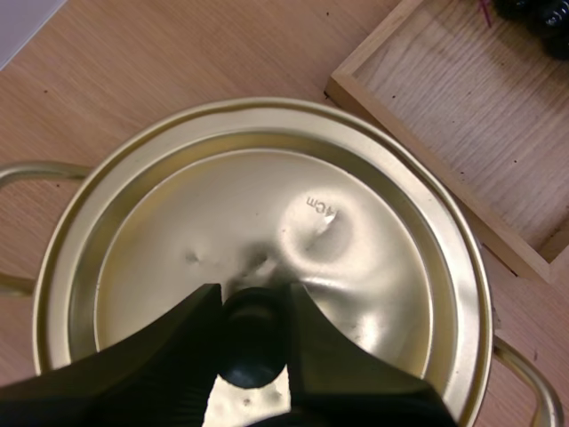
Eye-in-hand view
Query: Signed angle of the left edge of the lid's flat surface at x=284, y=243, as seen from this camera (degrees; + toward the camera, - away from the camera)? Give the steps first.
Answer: Normal (right, down, forward): [-0.05, 0.01, -1.00]
Result: -3
